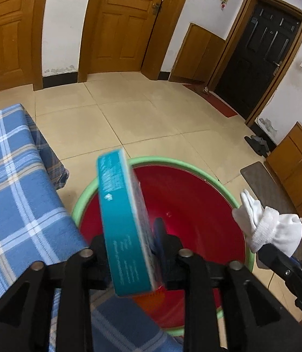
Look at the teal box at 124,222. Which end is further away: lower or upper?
the upper end
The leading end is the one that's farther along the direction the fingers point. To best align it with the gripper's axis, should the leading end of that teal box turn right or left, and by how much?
turn it 15° right
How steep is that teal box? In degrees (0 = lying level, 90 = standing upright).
5°
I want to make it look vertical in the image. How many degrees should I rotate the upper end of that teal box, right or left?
turn it 11° right
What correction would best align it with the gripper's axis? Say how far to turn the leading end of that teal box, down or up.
turn it 36° down
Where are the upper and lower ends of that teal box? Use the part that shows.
112,150 and 139,293
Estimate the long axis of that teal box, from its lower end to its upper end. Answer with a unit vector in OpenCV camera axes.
x=-0.25, y=-0.76, z=0.60
